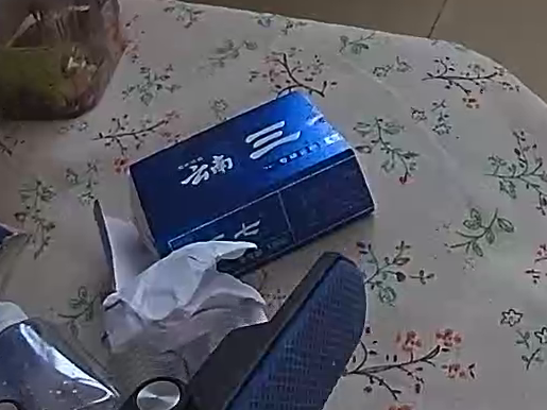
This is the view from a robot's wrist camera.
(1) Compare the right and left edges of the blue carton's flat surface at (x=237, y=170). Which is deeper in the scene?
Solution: left
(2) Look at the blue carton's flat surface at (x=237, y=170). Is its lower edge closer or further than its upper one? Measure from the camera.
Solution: closer
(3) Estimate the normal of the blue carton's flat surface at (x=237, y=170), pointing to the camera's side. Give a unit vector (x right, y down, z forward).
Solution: (-0.22, -0.63, -0.74)
